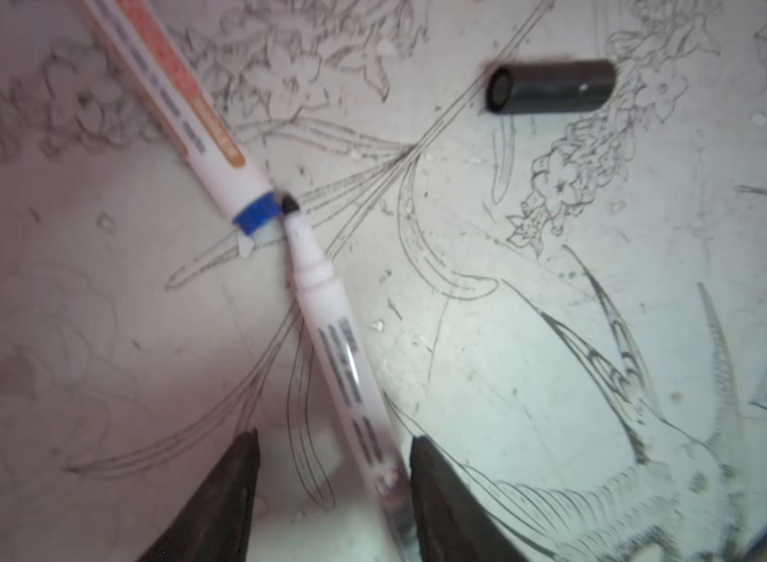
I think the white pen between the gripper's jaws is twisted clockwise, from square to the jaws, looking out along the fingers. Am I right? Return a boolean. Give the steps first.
Ends: upper (285, 195); lower (412, 556)
Axis, lower to upper (right, down, forward): (-0.34, -0.93, -0.12)
Fingers: (-0.16, -0.46, 0.87)
Result: false

